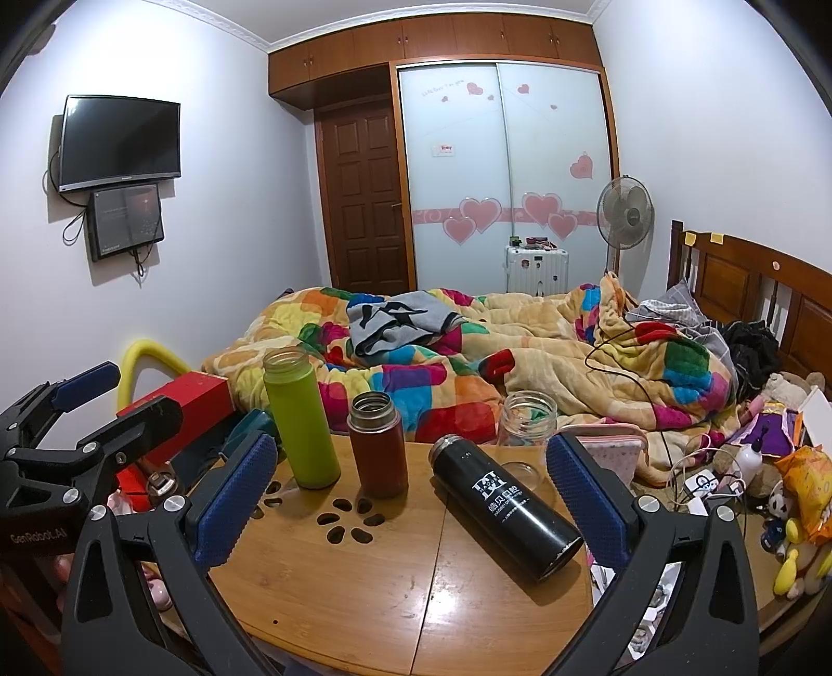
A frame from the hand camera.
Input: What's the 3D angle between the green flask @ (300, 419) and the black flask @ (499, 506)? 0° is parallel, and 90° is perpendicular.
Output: 89°
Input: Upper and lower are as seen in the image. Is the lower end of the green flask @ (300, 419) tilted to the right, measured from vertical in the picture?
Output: yes
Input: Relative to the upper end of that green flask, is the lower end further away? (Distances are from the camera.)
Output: yes
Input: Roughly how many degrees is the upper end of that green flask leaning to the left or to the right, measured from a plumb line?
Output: 0°
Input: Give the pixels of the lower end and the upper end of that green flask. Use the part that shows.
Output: (321, 489) and (283, 348)
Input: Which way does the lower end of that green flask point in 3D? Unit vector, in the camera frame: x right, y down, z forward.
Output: [0.07, 0.95, 0.32]
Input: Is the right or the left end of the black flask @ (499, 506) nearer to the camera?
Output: the right end
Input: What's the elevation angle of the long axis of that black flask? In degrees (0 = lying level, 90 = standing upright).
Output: 1°
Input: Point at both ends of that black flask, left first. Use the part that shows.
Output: (433, 444) and (565, 564)
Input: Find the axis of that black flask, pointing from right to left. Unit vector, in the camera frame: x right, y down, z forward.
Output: [-0.48, -0.26, 0.84]
